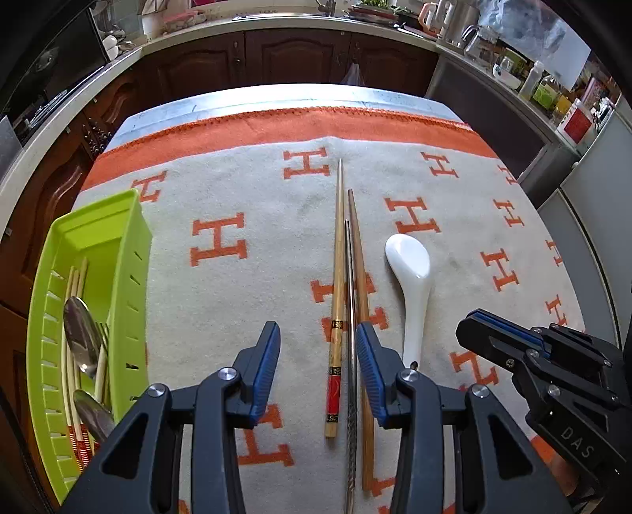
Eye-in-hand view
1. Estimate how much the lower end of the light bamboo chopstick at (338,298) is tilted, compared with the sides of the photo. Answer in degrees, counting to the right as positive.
-2
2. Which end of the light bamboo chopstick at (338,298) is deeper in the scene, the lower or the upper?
Upper.
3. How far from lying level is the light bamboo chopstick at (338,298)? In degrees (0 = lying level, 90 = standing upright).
0 degrees.
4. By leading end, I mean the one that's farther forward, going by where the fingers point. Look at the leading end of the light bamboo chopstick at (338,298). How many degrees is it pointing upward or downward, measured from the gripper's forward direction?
Up by 47 degrees.
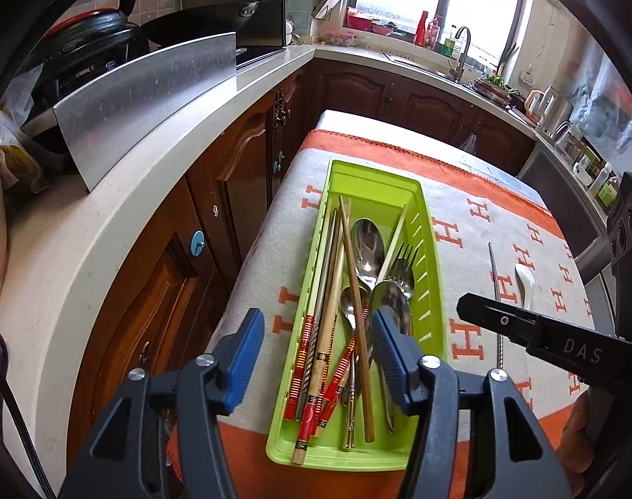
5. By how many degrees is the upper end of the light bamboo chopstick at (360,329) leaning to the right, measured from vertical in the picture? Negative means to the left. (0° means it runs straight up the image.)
-7
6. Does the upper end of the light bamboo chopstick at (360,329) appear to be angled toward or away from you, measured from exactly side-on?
Away.
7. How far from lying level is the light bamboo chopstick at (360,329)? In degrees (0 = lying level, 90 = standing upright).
2 degrees.
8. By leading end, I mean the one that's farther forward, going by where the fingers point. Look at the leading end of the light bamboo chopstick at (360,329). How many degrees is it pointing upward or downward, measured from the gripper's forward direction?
Up by 42 degrees.
